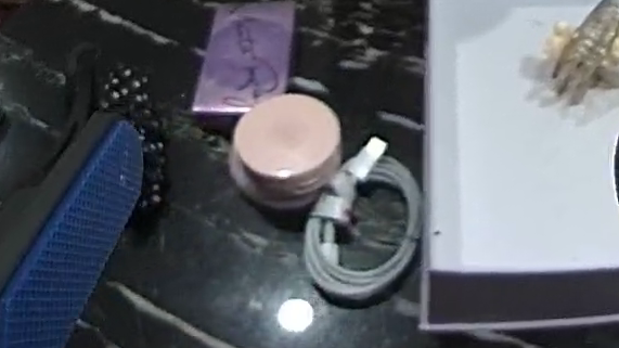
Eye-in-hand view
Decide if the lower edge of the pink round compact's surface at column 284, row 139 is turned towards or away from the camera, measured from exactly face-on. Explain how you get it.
Normal (right, down, forward): x=-0.13, y=-0.55, z=-0.82
Result: towards

